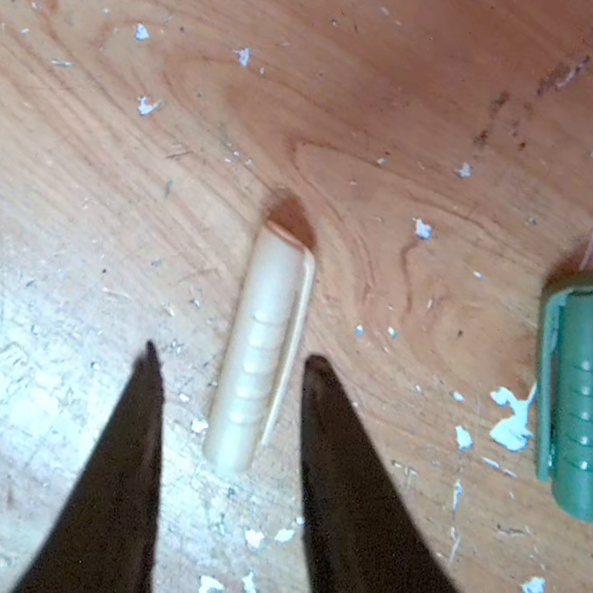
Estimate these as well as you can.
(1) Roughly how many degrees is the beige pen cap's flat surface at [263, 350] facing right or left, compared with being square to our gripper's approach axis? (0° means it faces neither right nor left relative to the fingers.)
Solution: right by 2 degrees
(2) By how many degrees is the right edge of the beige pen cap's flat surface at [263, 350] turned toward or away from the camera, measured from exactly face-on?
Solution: away from the camera by 6 degrees
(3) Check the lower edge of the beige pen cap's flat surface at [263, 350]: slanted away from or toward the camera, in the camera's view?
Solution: away from the camera
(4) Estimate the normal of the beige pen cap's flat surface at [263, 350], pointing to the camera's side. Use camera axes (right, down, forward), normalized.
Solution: [0.15, 0.40, -0.90]
